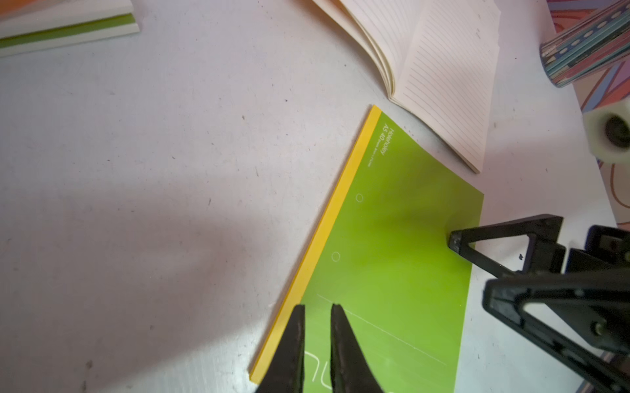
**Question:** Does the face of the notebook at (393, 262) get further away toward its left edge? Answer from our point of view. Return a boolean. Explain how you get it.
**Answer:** Normal (right, down, forward): (0.40, -0.14, -0.91)
Result: false

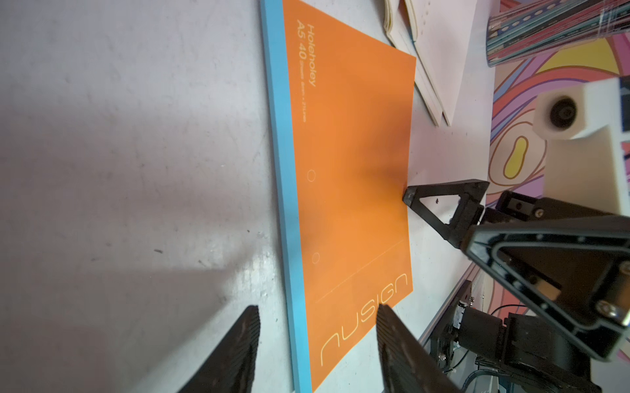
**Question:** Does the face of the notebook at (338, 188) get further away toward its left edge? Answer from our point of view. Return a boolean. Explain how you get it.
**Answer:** Normal (right, down, forward): (0.68, 0.09, -0.73)
Result: false

